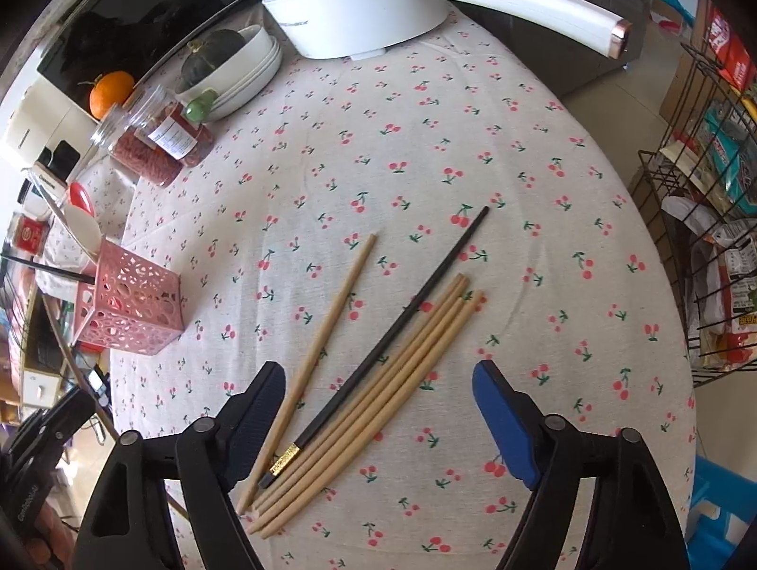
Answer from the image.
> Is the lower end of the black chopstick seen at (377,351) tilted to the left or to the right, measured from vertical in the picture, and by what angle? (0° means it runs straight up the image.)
39 degrees left
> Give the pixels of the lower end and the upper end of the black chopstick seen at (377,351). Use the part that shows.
(260,487) and (488,206)
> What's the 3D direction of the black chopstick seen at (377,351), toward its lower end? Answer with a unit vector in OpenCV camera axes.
x=-0.62, y=0.78, z=-0.07
